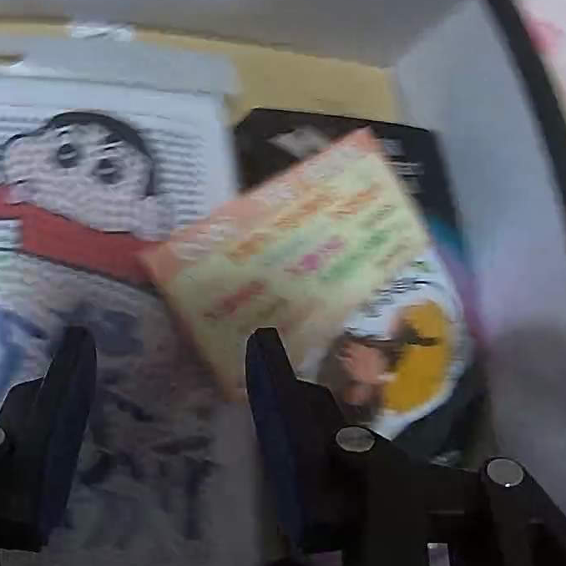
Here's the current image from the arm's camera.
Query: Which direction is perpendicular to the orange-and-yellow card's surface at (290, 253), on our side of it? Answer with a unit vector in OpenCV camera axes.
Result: (0.47, -0.19, -0.86)
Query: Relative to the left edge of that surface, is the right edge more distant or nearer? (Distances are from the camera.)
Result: More distant.
